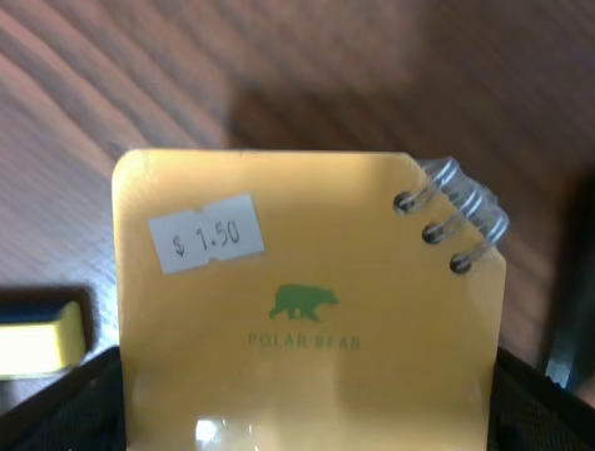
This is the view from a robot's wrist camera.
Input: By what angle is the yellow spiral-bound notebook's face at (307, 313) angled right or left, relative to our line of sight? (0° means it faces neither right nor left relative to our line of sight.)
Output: 0°.
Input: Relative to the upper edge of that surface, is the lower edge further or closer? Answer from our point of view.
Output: Further.
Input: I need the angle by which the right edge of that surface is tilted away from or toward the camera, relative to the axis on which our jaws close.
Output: 0°.
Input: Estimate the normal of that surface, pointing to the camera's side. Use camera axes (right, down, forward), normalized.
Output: [-0.02, 0.12, -0.99]
